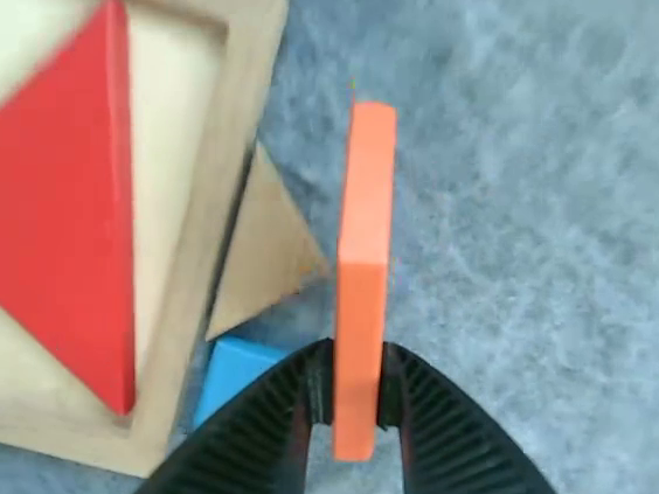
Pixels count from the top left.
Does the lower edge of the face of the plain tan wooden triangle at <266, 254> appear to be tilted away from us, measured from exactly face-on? Yes
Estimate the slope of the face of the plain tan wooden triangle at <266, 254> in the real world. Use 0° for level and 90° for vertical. 0 deg
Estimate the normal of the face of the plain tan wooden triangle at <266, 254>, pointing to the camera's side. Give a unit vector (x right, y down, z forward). [-0.04, 0.18, -0.98]
